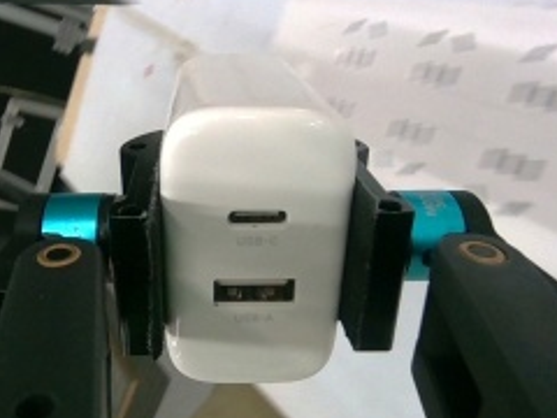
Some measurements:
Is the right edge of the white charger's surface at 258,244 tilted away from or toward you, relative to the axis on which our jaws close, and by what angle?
Toward by 1 degree
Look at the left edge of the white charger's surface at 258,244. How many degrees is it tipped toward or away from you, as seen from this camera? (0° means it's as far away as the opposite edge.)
Toward by 7 degrees
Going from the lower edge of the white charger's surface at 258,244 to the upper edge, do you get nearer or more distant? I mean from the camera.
Nearer
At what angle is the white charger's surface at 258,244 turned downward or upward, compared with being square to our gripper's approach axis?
Down by 1 degree
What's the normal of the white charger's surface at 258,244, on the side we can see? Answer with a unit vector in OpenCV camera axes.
(0.15, 0.39, -0.91)
